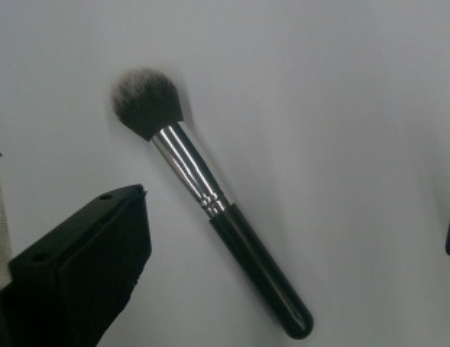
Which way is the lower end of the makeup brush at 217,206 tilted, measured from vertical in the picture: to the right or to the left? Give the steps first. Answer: Ends: lower 306,337; upper 128,73
Result: right
